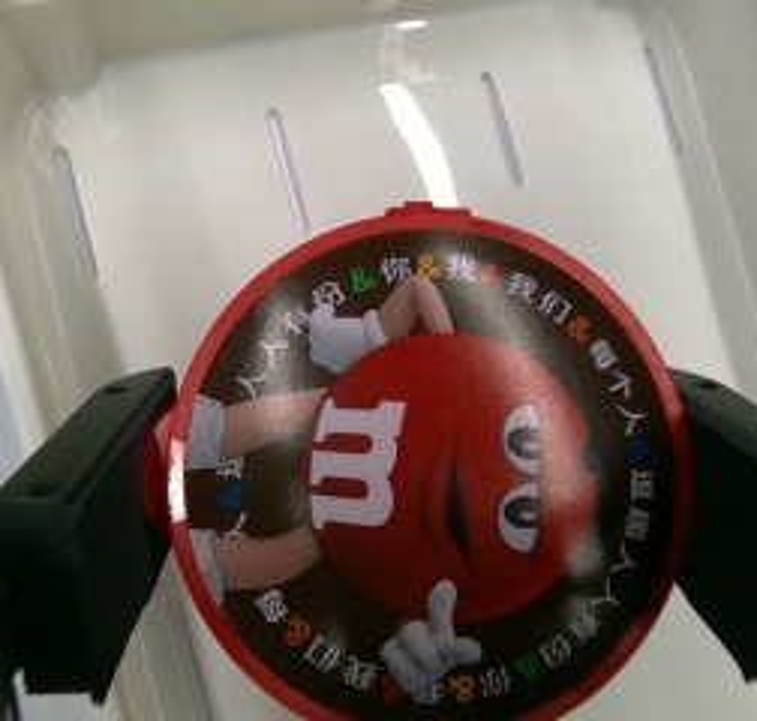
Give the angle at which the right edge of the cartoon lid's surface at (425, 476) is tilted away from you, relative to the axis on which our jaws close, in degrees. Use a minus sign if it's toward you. 1
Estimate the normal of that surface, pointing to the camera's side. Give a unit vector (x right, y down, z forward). (0.06, -0.03, -1.00)
